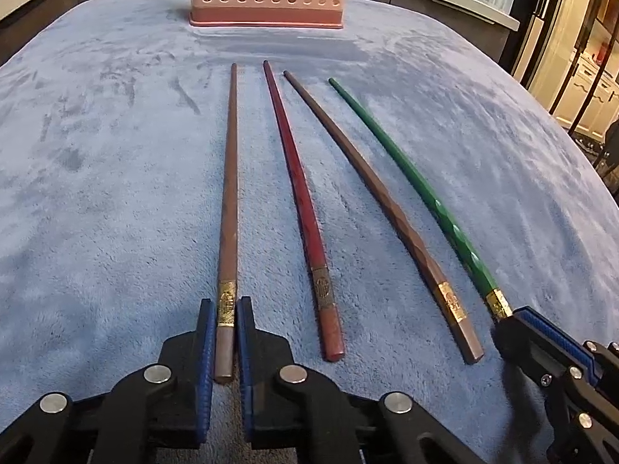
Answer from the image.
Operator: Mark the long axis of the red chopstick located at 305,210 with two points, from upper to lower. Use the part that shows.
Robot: 264,60 and 335,361
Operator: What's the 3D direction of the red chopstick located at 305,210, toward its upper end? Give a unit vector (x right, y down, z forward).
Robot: [-0.18, -0.79, 0.59]
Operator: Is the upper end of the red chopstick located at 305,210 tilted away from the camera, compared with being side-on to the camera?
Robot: Yes
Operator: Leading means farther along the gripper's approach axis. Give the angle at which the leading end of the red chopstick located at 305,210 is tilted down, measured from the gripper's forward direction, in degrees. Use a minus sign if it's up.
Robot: -34
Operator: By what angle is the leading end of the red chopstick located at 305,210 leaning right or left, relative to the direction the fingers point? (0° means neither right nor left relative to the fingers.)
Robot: 2 deg left
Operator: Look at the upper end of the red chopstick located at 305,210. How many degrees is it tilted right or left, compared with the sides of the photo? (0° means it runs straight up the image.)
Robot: 13 deg left
